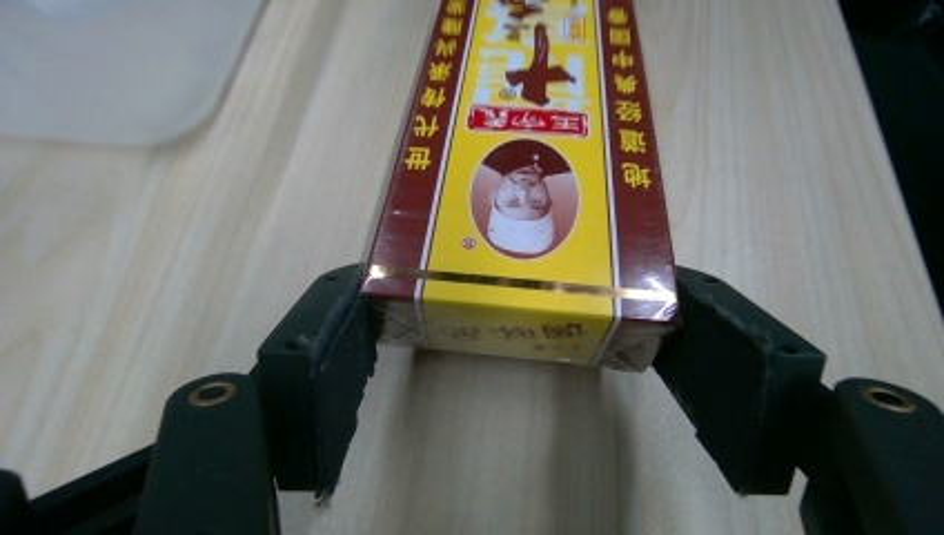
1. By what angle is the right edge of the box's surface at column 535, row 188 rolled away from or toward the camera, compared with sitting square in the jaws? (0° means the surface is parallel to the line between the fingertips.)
Toward by 1 degree
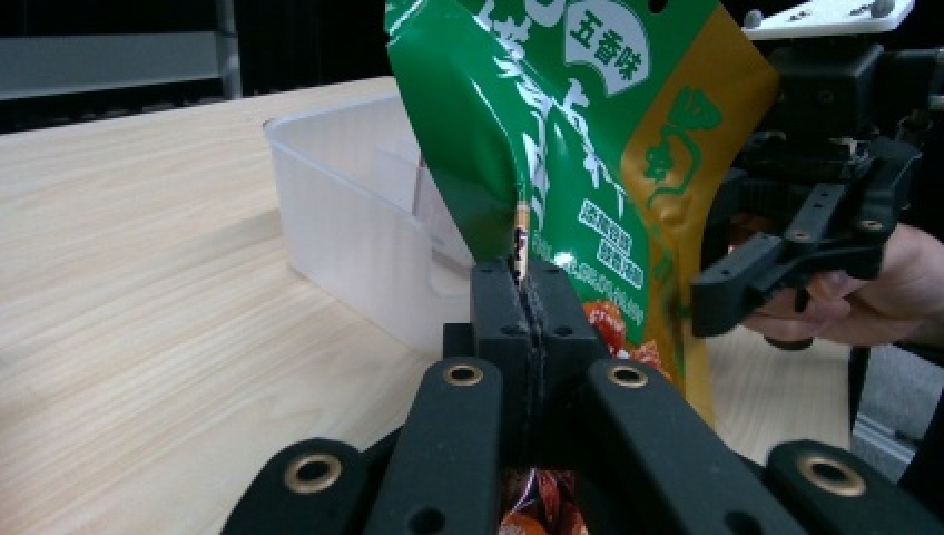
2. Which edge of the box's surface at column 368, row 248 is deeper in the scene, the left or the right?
Left
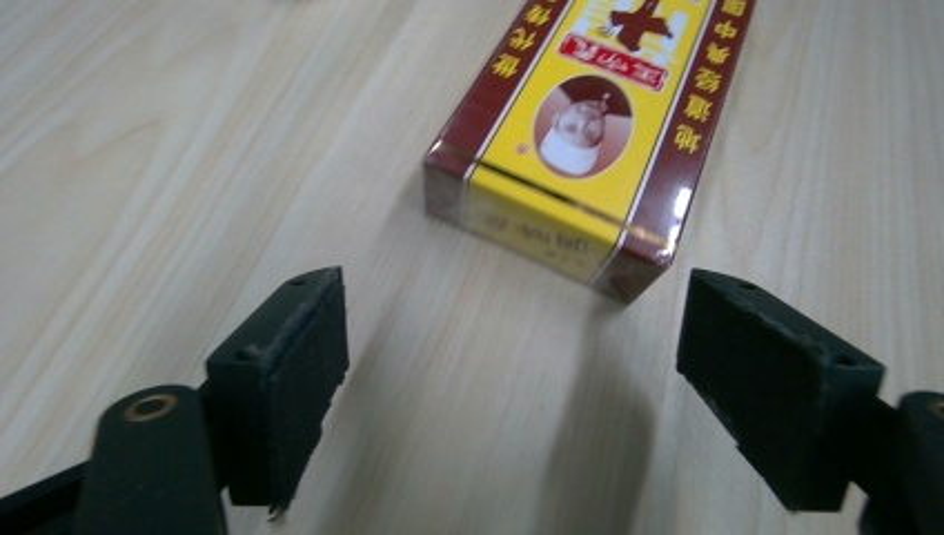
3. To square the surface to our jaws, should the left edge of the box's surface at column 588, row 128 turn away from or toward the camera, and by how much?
Turn it away from the camera by 3 degrees
